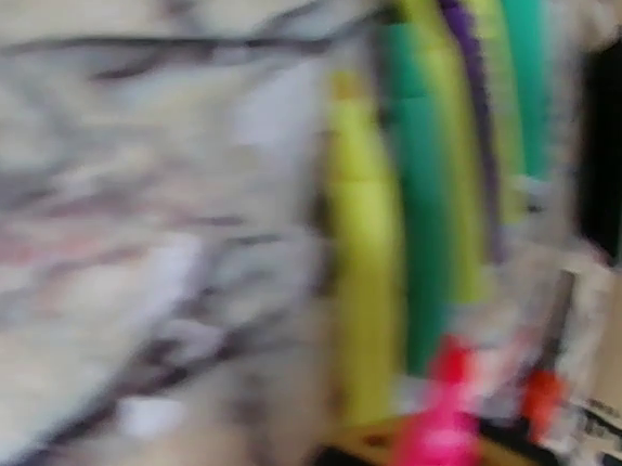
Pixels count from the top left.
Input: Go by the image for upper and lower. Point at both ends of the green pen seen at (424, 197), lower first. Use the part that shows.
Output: (430, 376) and (394, 20)
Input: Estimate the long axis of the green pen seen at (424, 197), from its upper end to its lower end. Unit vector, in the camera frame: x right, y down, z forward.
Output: (0.14, 0.89, 0.44)
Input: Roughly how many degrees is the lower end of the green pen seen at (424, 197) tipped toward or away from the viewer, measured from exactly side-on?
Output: 26° away from the viewer
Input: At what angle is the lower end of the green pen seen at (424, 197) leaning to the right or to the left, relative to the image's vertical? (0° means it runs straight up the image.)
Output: 6° to the right
